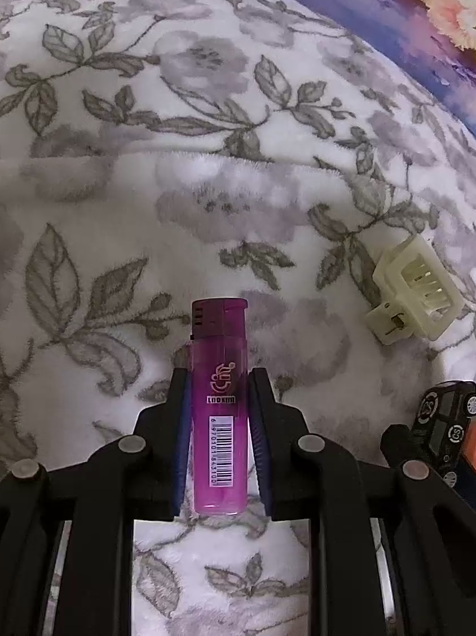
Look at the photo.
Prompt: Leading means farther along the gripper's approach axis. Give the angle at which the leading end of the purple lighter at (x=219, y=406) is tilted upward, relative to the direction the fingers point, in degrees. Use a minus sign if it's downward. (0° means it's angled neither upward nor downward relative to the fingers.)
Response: 61

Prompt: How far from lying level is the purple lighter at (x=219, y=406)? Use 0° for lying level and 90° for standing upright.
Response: 1°

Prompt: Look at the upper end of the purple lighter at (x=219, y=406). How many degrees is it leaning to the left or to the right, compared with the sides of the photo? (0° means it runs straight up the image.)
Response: 1° to the left

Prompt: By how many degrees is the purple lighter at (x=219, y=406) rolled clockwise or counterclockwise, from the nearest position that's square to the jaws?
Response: 1° counterclockwise

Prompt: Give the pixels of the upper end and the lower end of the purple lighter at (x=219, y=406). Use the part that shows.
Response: (x=217, y=298) and (x=221, y=514)

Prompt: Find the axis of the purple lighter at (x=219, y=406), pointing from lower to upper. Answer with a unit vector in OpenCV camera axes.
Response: [-0.03, -0.99, 0.16]

